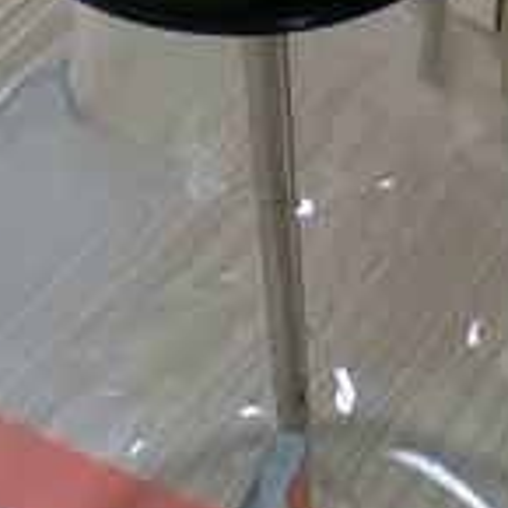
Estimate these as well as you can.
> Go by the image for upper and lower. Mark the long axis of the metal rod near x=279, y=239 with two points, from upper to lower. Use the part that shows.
x=263, y=36 and x=294, y=429
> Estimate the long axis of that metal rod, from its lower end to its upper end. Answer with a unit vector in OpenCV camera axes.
x=-0.08, y=-0.93, z=-0.35
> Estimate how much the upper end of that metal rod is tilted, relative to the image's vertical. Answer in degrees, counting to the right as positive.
-4
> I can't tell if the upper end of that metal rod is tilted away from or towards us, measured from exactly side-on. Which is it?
towards
